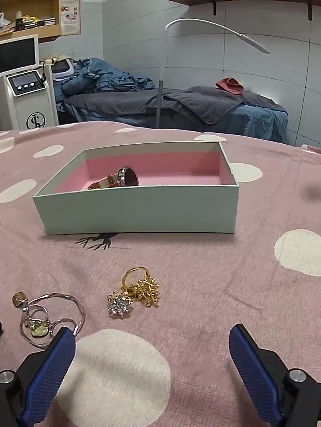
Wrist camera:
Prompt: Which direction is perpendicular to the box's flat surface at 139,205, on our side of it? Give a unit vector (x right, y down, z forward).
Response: (-0.10, 0.53, -0.84)

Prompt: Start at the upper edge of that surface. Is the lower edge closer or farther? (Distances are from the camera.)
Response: Farther.

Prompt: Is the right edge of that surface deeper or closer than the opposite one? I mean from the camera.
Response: Closer.

